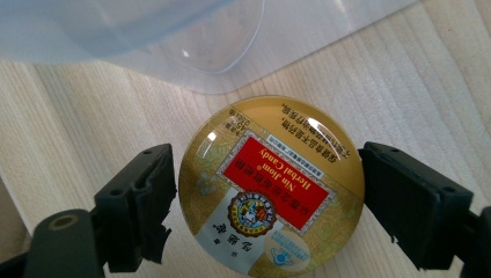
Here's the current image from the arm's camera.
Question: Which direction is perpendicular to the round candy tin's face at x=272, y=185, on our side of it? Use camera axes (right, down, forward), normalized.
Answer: (-0.08, 0.07, -0.99)

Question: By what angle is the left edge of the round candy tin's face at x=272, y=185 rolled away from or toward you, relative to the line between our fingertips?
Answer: 5° away.

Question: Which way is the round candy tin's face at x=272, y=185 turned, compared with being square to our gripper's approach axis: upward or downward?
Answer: Up.

